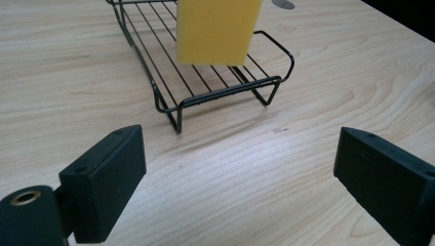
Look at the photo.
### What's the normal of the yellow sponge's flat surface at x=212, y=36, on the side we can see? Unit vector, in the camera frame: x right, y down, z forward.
(0.11, 0.76, -0.64)

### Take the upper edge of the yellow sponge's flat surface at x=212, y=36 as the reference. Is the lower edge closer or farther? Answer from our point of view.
farther

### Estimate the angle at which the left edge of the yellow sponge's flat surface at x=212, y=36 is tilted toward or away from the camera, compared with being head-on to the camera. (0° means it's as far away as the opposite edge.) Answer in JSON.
{"direction": "toward", "degrees": 6}

